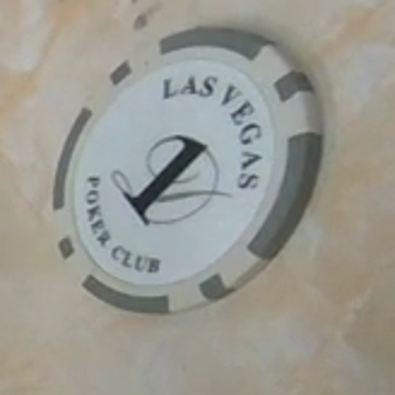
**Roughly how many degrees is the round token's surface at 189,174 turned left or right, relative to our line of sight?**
35° left.

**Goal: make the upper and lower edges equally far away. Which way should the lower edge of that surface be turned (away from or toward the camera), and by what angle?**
Turn it 8° away from the camera.

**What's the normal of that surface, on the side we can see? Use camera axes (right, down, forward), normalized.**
x=-0.57, y=-0.11, z=-0.82

